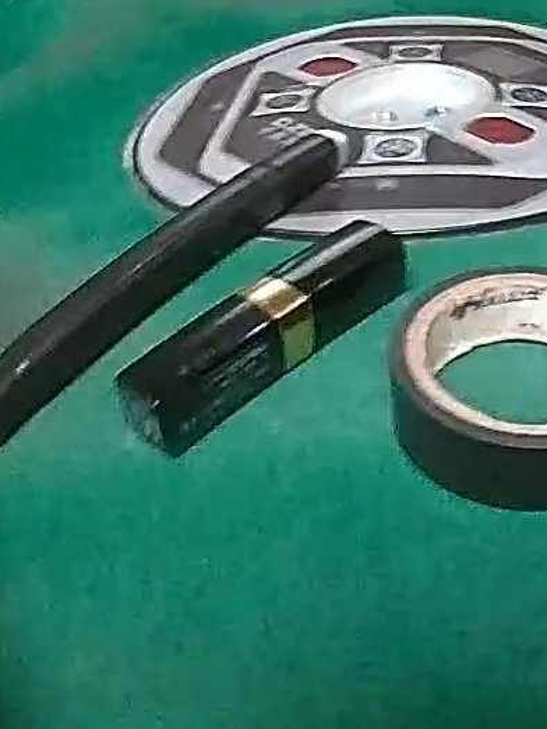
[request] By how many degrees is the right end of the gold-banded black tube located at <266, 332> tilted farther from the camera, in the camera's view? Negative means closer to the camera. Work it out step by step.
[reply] Ends: right <402, 241>; left <136, 432>
Axis, left to right (right, down, forward): [0.73, -0.54, 0.42]
Result: 27
